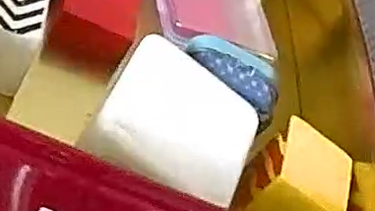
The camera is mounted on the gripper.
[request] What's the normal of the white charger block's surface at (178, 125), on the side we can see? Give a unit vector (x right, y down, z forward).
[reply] [0.42, -0.53, -0.73]
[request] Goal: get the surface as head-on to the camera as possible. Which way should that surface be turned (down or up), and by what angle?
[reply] Turn it down by 34°.
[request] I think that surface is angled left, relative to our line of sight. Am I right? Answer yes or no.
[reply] No.
